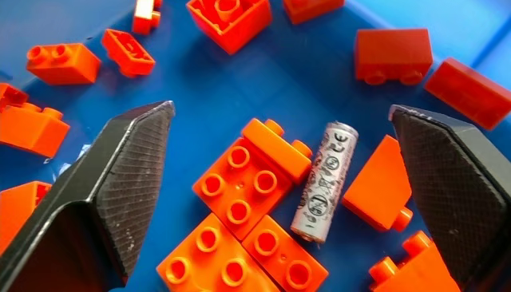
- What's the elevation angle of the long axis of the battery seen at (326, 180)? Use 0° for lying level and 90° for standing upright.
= 0 deg
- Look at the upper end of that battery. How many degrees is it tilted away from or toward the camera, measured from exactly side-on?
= 14 deg away from the camera
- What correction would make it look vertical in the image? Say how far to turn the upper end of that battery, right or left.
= turn it 17 deg left
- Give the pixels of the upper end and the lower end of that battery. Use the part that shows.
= (343, 123) and (307, 240)
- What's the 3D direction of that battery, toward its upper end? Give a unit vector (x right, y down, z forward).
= x=0.37, y=-0.89, z=0.25
